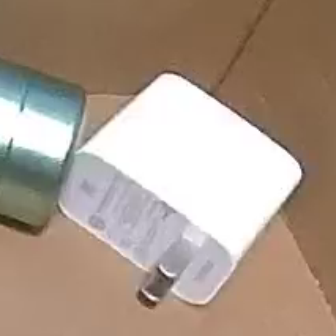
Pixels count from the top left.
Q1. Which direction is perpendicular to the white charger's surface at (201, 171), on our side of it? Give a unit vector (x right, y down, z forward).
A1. [0.38, -0.66, -0.65]

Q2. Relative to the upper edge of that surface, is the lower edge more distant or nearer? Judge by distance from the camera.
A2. Nearer

